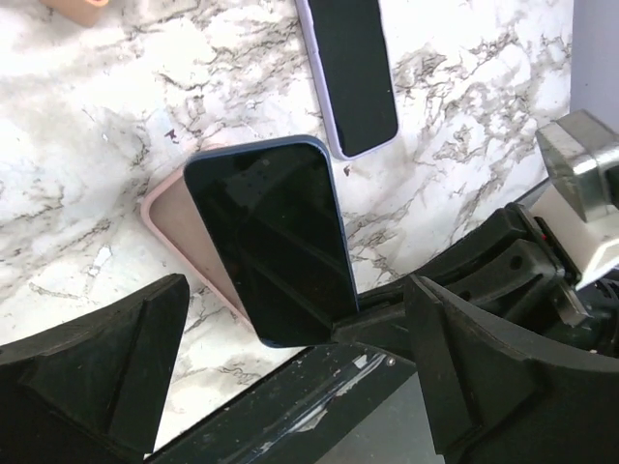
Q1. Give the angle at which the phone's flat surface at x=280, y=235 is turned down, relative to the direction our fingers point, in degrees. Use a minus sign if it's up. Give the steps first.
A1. Normal (right, down, forward): x=-0.02, y=0.58, z=-0.82
Fingers: x=0.00, y=-0.76, z=0.65
Result: -14

